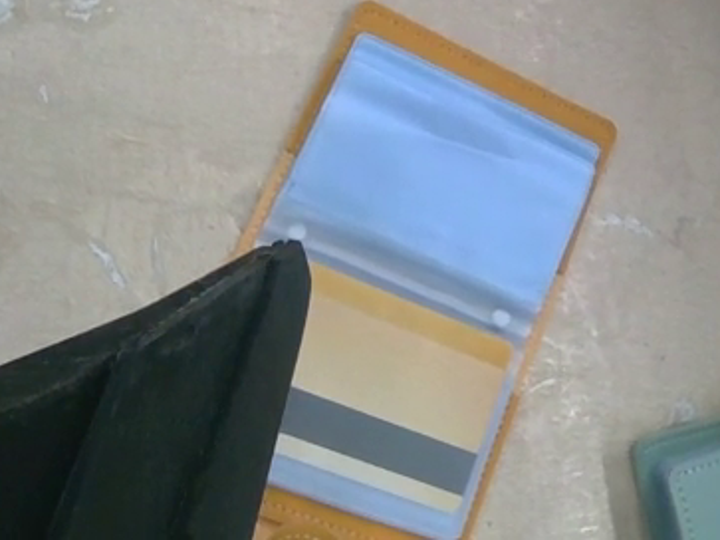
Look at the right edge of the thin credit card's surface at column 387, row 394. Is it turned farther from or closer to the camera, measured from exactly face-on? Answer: farther
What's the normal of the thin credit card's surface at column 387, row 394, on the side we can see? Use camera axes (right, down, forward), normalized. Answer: x=0.15, y=-0.06, z=-0.99
